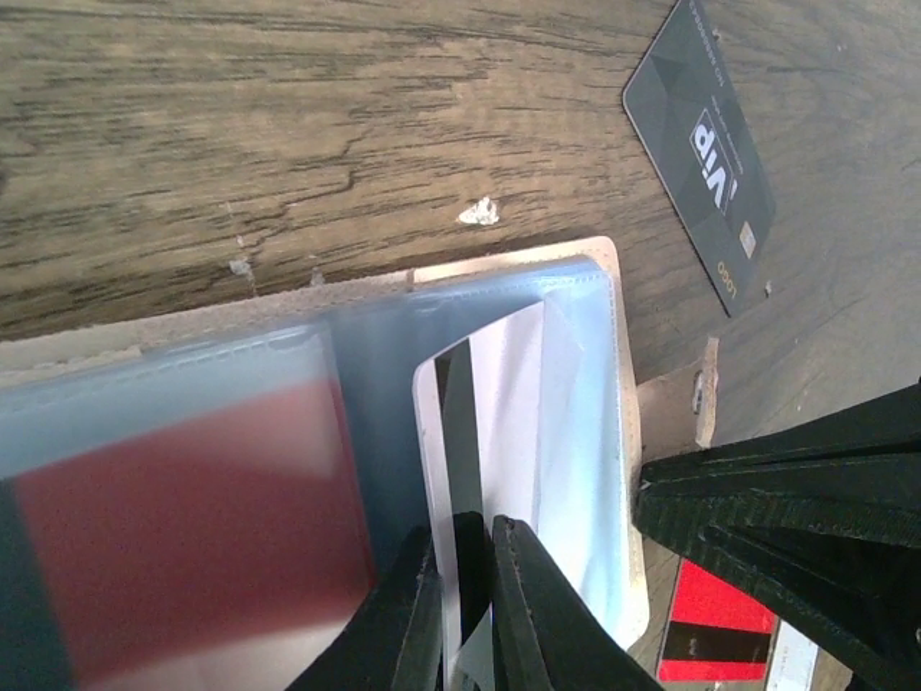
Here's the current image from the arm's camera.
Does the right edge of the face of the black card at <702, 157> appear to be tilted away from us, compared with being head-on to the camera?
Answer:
Yes
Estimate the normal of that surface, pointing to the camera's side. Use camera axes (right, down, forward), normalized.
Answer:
(0.65, 0.03, -0.76)
